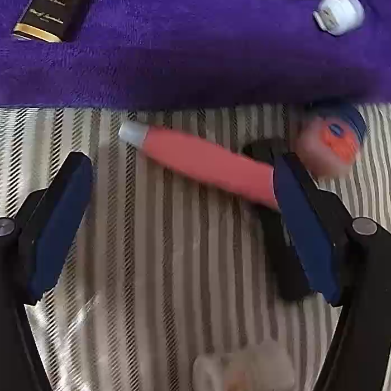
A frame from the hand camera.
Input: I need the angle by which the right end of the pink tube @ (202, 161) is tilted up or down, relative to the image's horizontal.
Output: 22° down.
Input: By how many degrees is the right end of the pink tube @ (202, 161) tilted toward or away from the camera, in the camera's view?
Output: 4° away.
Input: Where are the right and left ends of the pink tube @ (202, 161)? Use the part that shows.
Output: (284, 193) and (121, 126)
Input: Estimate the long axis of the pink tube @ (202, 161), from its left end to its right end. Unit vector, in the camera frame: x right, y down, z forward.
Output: [0.92, 0.38, 0.09]
